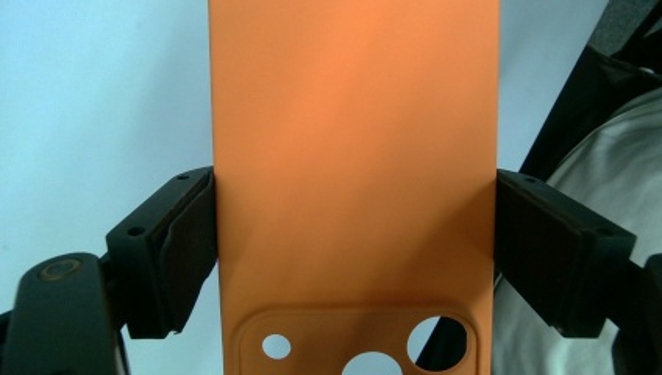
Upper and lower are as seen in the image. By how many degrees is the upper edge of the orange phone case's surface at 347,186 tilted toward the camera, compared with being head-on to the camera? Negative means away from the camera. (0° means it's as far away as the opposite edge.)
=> 3
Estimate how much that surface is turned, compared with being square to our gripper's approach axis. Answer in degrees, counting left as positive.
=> 1
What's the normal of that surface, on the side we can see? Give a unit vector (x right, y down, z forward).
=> x=-0.01, y=0.06, z=-1.00
